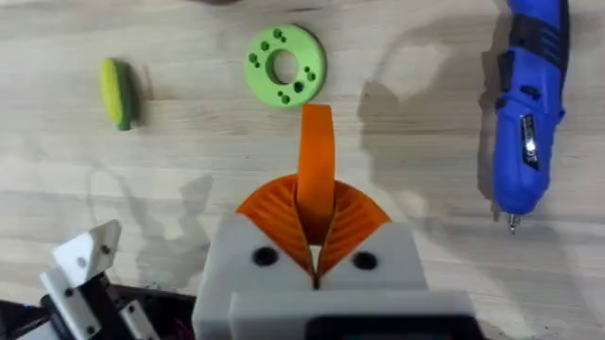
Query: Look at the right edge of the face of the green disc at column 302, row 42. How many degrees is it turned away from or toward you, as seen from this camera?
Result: toward me by 16 degrees
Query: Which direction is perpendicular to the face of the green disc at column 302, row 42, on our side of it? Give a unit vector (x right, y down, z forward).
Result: [-0.28, 0.26, -0.92]
